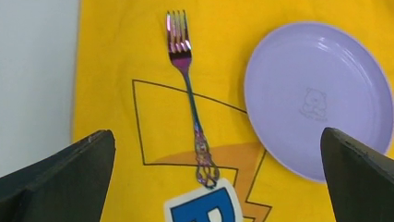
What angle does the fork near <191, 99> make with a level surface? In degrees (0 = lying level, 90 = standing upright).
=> 1°.
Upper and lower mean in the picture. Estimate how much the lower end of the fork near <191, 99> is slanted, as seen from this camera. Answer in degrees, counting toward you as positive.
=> 13
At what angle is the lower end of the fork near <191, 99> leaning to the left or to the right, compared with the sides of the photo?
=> To the right by 12°.
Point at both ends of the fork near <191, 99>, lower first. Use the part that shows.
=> <211, 188> and <171, 10>
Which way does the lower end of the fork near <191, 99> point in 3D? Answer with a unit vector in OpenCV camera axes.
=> (0.22, 0.96, -0.18)
